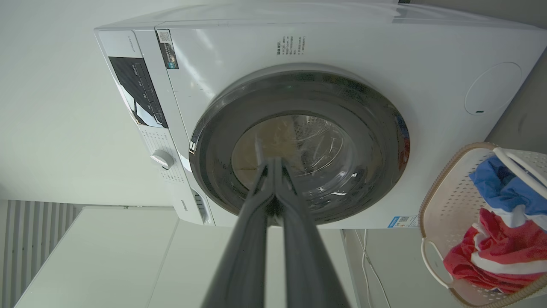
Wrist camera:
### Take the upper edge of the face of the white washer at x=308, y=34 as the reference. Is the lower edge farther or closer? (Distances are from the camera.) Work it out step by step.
Normal (right, down, forward): [-0.02, 0.65, -0.76]
Result: Farther

